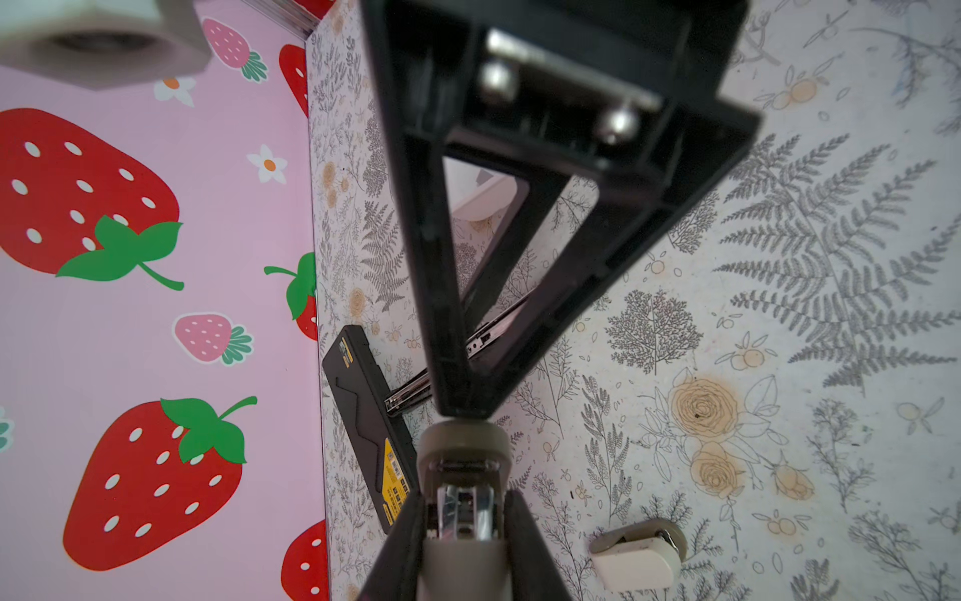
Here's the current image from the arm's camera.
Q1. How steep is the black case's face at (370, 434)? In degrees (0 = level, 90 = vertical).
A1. 0°.

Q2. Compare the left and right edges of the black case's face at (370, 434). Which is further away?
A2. The left edge.

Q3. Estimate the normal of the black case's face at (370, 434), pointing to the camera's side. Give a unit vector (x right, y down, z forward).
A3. x=-0.59, y=-0.05, z=-0.81

